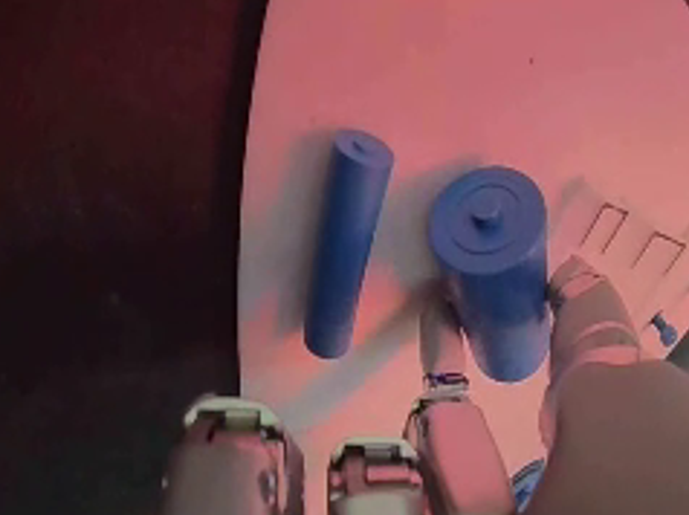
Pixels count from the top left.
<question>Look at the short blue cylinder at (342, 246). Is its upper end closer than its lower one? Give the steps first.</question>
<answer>Ends: upper (369, 135); lower (322, 357)
Axis, lower to upper (right, down, forward): (0.21, -0.79, -0.58)
Result: Yes.</answer>
